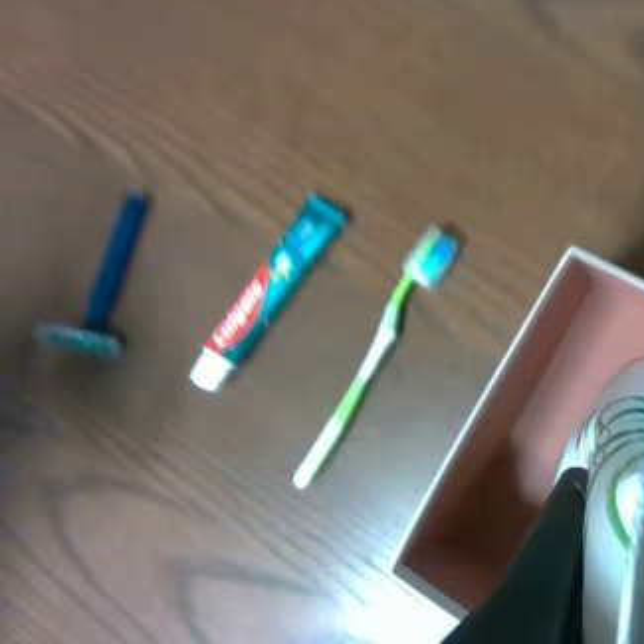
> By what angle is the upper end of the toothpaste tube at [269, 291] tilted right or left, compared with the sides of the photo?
Right by 36°
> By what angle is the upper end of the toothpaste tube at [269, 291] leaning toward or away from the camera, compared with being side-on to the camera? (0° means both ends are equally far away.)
Toward by 6°
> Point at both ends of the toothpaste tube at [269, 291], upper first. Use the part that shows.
[333, 204] and [199, 386]
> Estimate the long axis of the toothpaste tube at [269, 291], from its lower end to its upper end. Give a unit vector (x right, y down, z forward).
x=0.54, y=-0.84, z=-0.10
